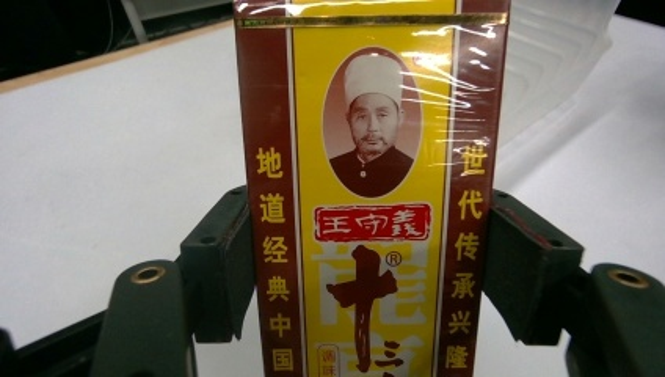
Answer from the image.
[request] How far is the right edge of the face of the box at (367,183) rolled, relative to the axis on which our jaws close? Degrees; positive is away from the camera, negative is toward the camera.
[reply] 0
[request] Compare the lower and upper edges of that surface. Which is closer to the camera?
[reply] upper
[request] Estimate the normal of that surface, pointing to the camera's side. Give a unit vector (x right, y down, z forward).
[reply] x=0.00, y=0.26, z=-0.97
